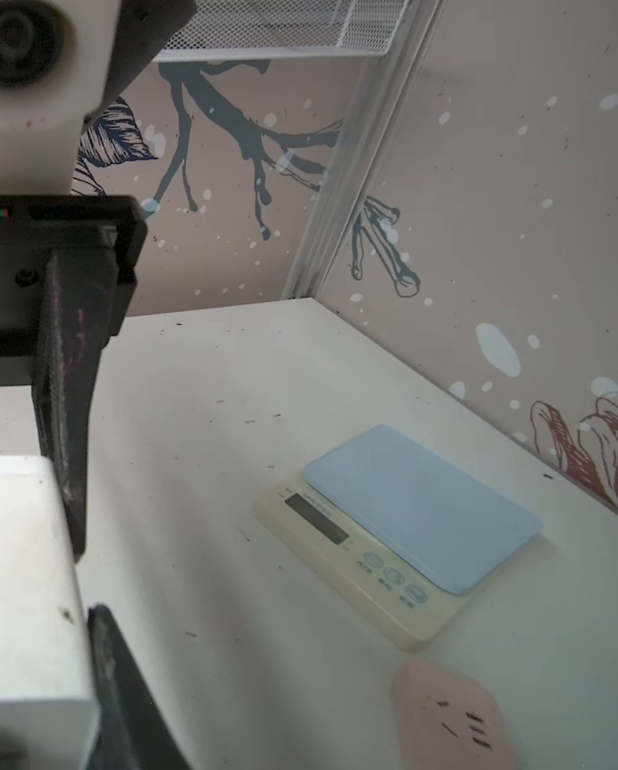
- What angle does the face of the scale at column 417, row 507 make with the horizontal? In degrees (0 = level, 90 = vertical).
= 2°
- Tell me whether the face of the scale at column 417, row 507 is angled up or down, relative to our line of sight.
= up
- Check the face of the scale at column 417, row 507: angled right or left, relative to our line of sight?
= right
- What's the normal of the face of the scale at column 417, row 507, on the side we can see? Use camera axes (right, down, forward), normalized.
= (0.31, -0.78, -0.54)
